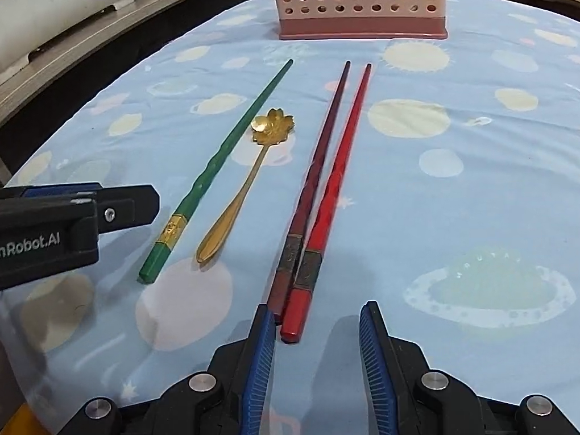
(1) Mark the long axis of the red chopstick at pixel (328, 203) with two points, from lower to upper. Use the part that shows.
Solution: (286, 343) and (369, 63)
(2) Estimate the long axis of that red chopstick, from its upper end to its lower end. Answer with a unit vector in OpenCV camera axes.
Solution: (-0.27, 0.71, -0.65)
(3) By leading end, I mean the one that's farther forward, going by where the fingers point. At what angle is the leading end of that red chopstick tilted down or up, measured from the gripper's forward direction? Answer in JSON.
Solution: {"direction": "up", "degrees": 34}
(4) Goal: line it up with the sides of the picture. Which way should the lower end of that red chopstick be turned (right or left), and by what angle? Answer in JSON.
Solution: {"turn": "right", "degrees": 16}
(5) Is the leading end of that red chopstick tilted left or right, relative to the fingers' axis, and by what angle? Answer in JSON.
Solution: {"direction": "right", "degrees": 16}
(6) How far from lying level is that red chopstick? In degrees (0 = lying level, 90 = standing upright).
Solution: 2°
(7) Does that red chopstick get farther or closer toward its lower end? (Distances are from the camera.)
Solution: Closer
